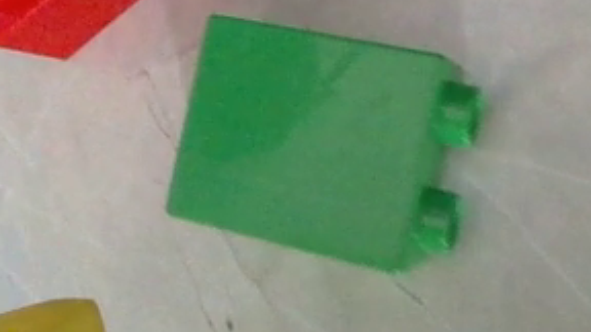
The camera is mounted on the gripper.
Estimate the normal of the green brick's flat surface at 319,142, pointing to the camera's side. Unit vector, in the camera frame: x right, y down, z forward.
x=-0.37, y=0.02, z=-0.93
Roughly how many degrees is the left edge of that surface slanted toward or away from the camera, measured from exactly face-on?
Away from the camera by 20 degrees.
